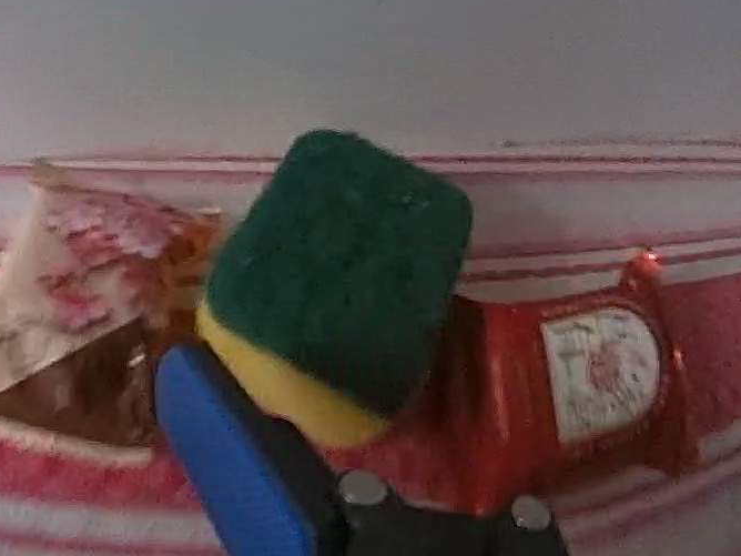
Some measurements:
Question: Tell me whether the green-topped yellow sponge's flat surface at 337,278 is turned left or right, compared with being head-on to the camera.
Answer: Right

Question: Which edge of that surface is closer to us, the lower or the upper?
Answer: Lower

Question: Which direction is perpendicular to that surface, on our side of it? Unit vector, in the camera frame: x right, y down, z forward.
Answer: (0.30, -0.55, -0.78)

